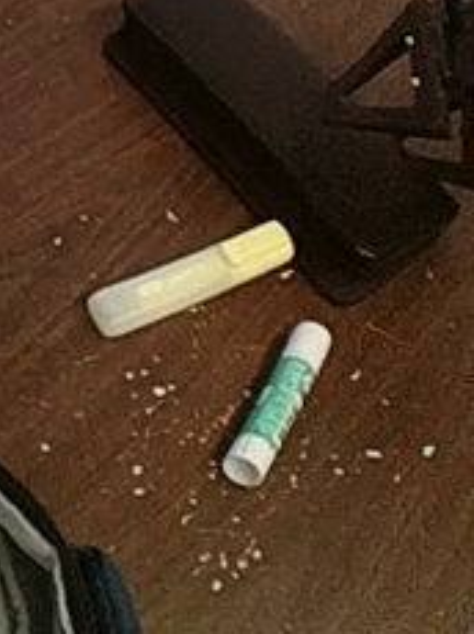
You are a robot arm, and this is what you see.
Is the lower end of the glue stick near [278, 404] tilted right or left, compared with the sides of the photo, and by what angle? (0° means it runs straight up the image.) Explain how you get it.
Ends: lower [234, 483]; upper [318, 323]
Result: 28 degrees left
